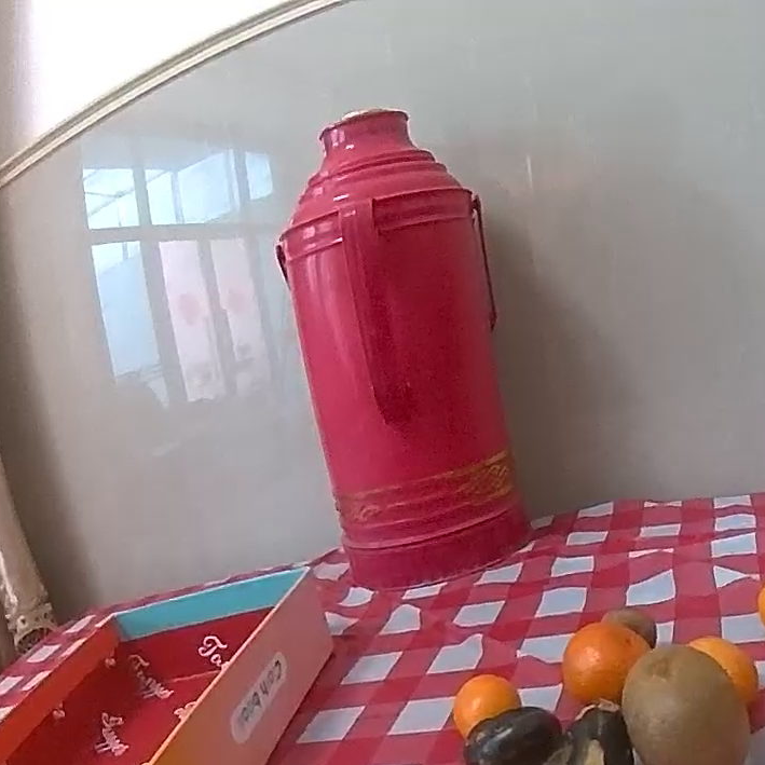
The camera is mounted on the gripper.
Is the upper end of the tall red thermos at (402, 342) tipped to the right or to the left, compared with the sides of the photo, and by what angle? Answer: To the left by 10 deg.
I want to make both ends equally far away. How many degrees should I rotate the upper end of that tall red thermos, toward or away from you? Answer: Turn it away from me by 2 deg.
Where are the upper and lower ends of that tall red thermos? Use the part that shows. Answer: (367, 110) and (451, 576)
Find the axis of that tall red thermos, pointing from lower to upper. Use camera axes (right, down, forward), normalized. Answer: [-0.23, -0.97, -0.07]
